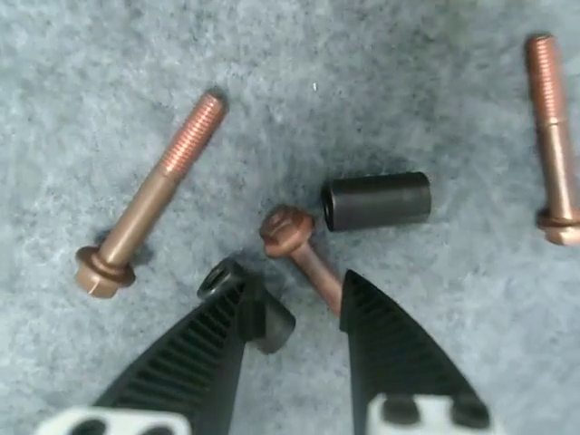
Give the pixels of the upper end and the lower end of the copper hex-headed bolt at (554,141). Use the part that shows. (539,34) and (567,244)
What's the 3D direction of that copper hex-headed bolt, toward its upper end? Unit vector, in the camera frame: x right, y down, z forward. [-0.27, -0.93, -0.23]
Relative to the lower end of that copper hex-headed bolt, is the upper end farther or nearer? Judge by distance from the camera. Nearer.
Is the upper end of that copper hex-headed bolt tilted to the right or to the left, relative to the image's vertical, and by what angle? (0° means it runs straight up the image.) 8° left.
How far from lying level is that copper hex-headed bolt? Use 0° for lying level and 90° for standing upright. 5°.
